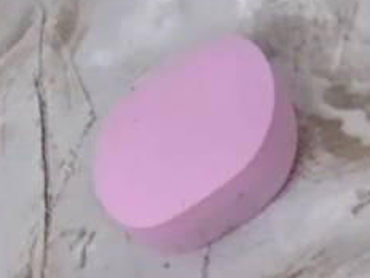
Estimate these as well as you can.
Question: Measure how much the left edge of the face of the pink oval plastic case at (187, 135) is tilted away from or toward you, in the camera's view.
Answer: 31 deg away.

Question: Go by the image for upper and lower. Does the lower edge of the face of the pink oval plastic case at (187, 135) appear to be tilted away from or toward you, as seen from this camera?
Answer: Toward.

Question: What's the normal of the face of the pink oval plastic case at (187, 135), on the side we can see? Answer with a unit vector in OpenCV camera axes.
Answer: x=-0.47, y=-0.44, z=-0.76

